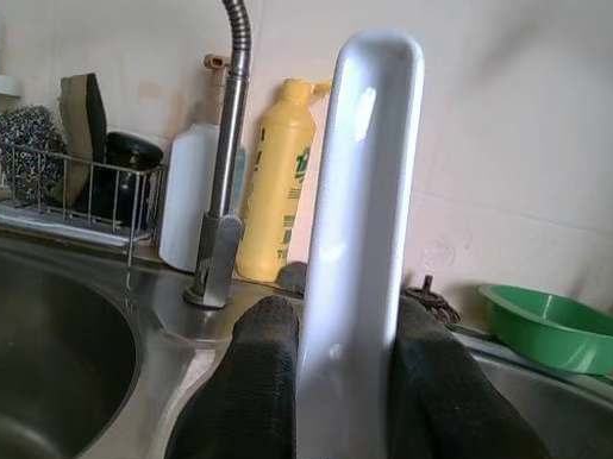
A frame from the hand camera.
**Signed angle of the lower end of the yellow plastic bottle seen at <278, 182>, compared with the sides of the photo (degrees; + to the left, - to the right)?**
12

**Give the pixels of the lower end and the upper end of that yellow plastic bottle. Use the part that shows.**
<257, 280> and <300, 75>

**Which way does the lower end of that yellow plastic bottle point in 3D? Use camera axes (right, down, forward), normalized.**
x=-0.22, y=0.97, z=0.12

